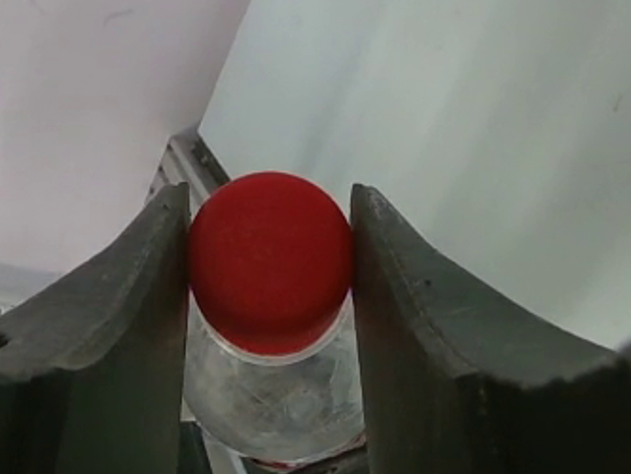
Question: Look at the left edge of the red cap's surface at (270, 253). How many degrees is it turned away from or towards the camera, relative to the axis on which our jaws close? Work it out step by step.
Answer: Normal (right, down, forward): (0.03, -0.18, -0.98)
Line between the fingertips: (1.00, -0.01, 0.04)
Result: 0 degrees

